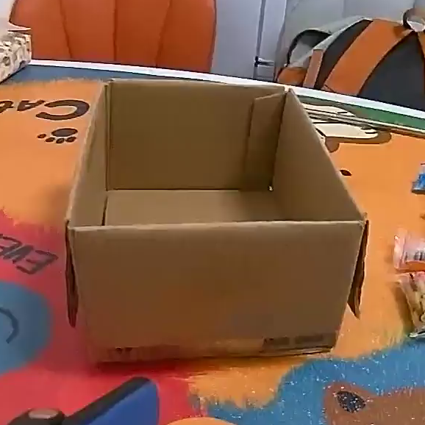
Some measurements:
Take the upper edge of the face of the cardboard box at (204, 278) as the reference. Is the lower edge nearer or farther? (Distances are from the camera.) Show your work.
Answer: Normal (right, down, forward): [0.08, 0.54, -0.84]
Result: Farther
